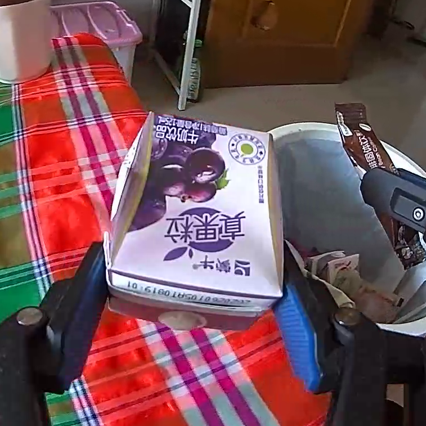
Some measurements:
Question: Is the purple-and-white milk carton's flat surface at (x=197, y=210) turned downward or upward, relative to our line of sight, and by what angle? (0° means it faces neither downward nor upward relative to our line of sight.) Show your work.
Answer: Normal (right, down, forward): x=0.16, y=-0.49, z=-0.86
Result: up by 30°

